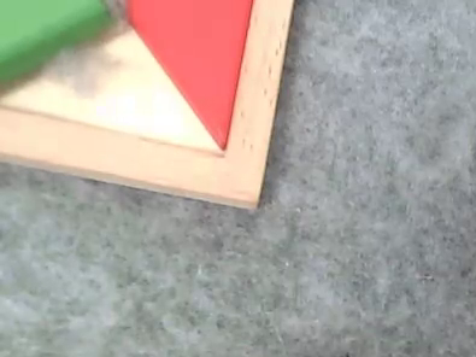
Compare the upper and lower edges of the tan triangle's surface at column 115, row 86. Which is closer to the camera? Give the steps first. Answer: Normal (right, down, forward): (-0.01, -0.28, -0.96)
Result: lower
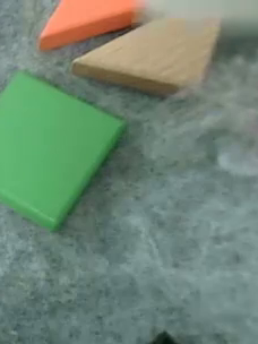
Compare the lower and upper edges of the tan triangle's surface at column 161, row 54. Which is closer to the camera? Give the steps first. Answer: Normal (right, down, forward): (0.14, -0.32, -0.94)
Result: lower
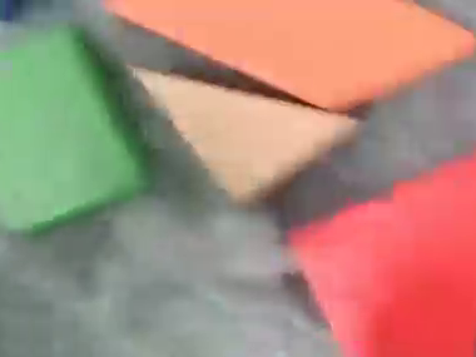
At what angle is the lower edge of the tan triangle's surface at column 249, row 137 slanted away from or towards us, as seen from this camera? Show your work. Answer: Normal (right, down, forward): (-0.28, 0.13, -0.95)
Result: away by 4 deg
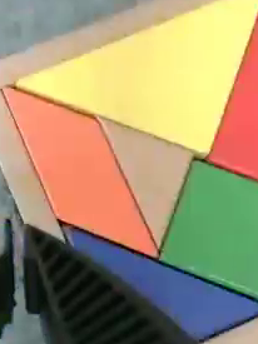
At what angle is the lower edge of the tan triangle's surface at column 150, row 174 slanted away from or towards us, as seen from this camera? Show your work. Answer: Normal (right, down, forward): (0.08, -0.23, -0.97)
Result: towards by 13 deg
